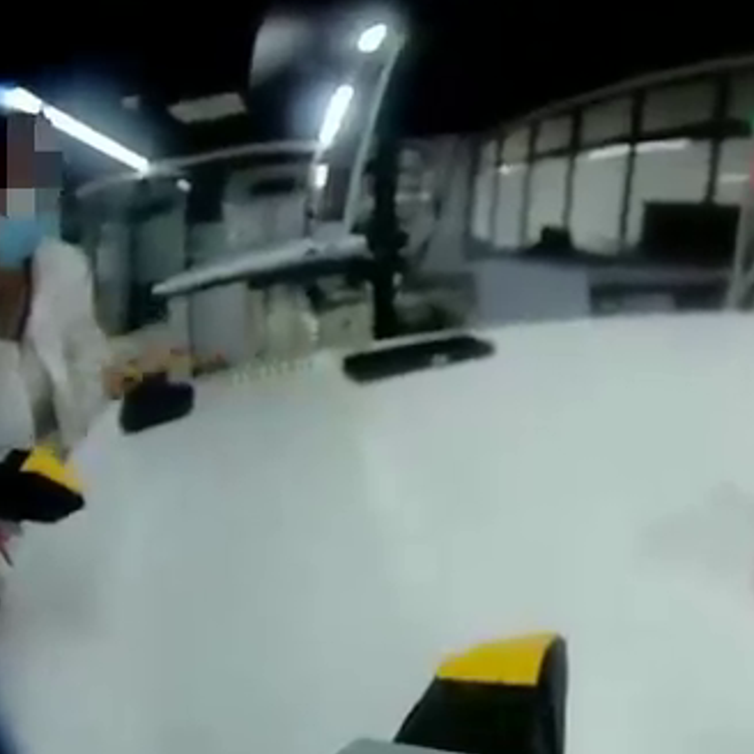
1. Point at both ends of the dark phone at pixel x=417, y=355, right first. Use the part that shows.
x=492, y=342 and x=344, y=371
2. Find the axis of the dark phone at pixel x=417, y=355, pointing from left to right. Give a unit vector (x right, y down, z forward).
[0.96, -0.19, 0.21]
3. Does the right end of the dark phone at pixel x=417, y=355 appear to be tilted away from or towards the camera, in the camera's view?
away from the camera
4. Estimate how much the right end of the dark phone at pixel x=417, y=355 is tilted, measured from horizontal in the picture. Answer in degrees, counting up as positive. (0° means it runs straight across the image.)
11
